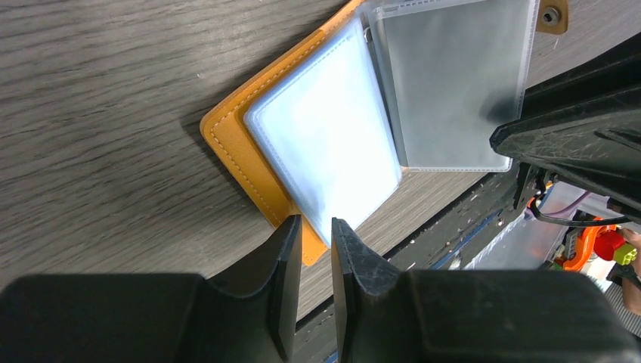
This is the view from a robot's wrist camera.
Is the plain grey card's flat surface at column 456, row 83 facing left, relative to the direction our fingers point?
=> yes
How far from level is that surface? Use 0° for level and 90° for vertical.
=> 63°
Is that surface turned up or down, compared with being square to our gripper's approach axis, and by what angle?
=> 4° up
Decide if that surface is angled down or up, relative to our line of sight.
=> down
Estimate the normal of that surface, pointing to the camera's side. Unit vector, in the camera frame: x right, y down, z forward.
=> [-0.39, 0.66, -0.64]
